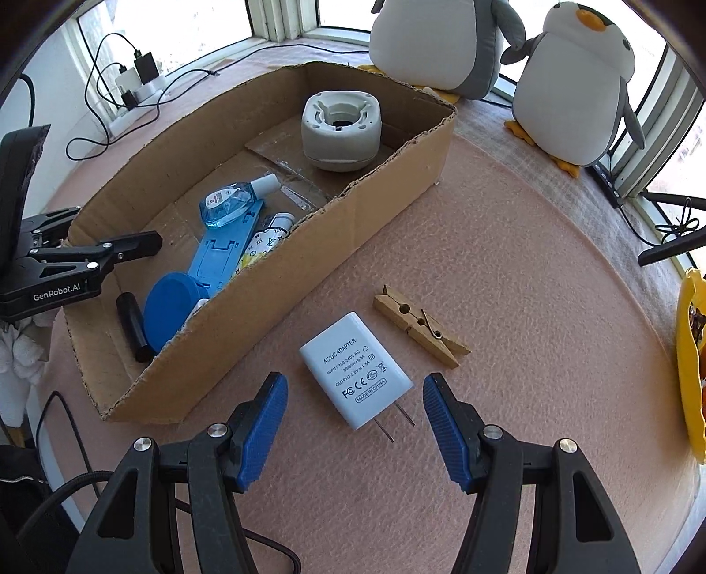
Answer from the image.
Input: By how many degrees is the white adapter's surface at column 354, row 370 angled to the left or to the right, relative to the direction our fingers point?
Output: Left by 2 degrees.
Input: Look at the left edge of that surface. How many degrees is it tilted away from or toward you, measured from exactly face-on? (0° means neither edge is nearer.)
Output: Away by 2 degrees.
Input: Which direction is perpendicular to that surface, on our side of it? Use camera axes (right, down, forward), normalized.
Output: (-0.04, -0.42, -0.91)
